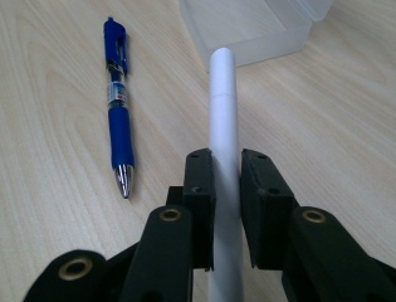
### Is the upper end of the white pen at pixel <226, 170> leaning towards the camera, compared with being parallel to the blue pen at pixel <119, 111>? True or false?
True

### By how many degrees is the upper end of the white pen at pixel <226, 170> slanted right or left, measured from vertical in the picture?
3° left

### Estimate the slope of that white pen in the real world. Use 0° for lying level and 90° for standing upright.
13°

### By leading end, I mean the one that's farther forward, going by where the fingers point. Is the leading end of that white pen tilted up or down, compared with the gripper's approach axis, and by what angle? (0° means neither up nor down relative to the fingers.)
55° up

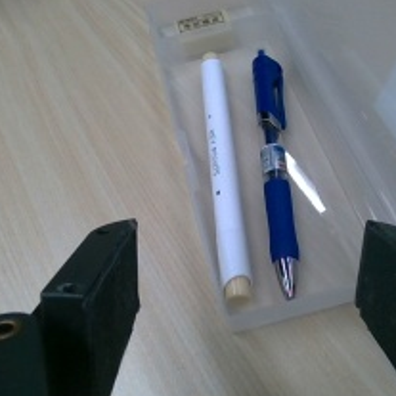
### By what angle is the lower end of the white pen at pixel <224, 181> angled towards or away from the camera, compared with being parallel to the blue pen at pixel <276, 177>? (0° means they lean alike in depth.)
1° away

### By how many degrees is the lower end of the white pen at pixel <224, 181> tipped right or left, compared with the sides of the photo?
6° right

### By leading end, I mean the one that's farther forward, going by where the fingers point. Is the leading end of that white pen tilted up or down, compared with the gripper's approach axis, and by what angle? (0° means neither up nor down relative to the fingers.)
42° up

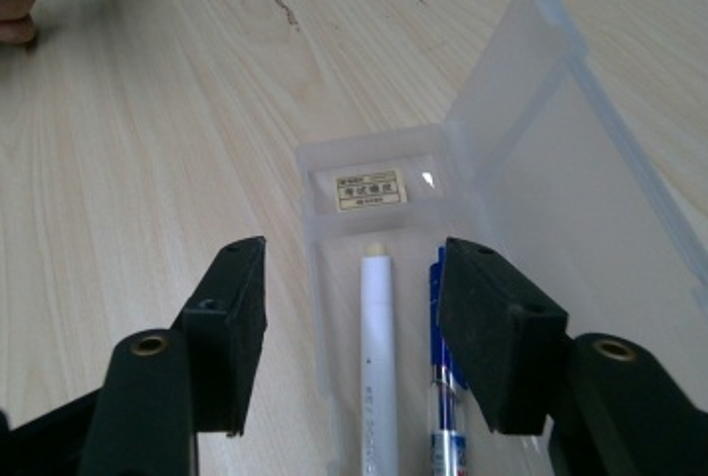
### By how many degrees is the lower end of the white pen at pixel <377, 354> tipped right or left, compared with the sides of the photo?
0°

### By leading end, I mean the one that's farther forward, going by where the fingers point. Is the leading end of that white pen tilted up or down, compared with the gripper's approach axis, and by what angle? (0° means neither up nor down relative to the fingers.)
44° up

